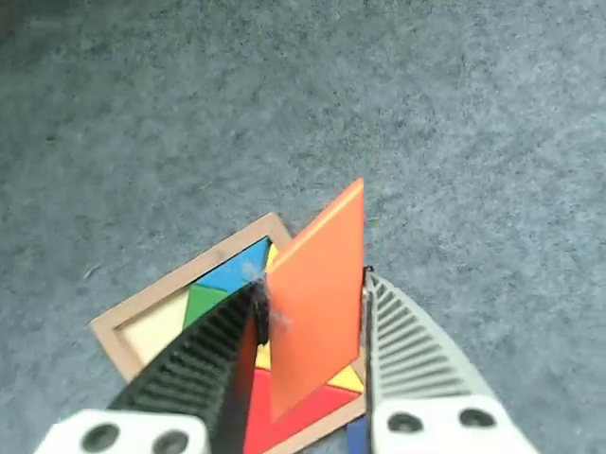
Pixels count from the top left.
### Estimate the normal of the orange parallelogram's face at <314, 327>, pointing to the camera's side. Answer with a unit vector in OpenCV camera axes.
[-0.30, 0.41, -0.86]

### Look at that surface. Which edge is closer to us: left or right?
right

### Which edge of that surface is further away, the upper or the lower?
lower

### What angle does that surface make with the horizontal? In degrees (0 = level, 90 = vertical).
28 degrees

